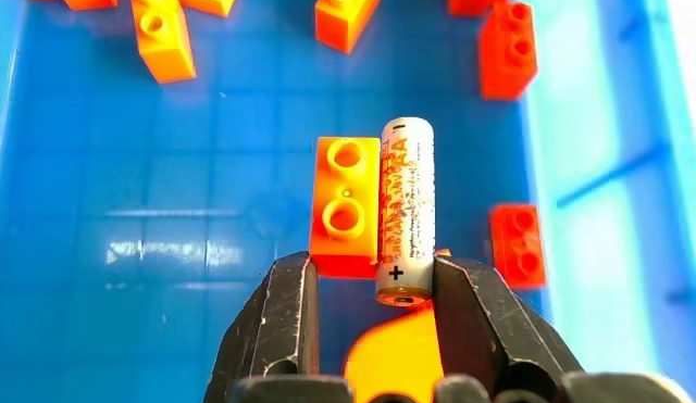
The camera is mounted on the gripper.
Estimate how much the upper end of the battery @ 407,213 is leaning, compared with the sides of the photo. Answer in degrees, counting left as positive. -3
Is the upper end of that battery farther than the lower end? yes
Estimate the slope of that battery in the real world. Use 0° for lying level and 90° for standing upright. 2 degrees
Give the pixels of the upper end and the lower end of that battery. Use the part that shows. 411,117 and 402,306
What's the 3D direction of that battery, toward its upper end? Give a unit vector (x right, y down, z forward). x=0.09, y=-0.91, z=0.41
